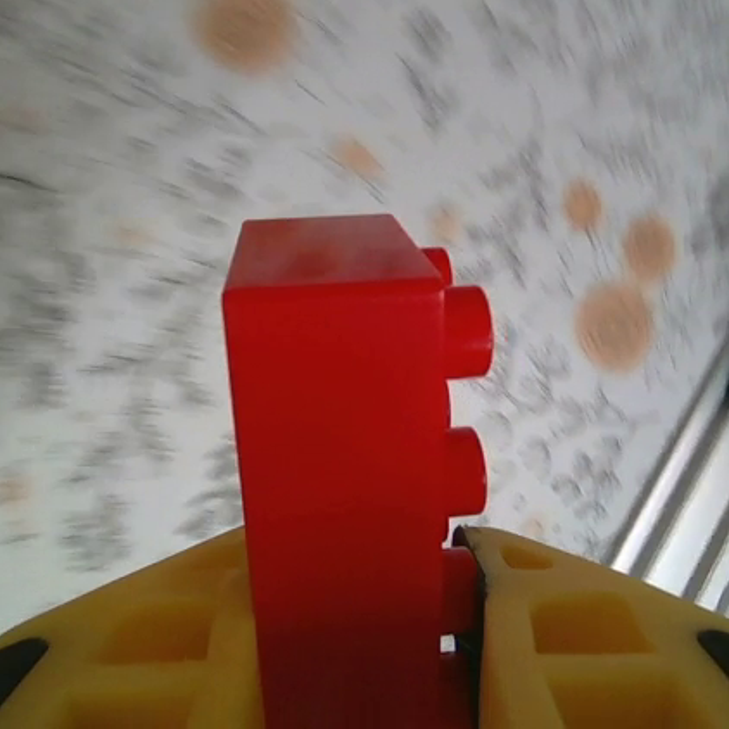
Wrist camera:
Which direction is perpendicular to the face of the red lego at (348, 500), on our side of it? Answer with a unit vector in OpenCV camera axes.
(0.14, 0.34, -0.93)

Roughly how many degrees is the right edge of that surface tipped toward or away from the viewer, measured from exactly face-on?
8 deg away from the viewer

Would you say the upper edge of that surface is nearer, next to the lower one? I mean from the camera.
yes

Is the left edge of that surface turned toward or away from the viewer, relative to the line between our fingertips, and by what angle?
8 deg toward the viewer

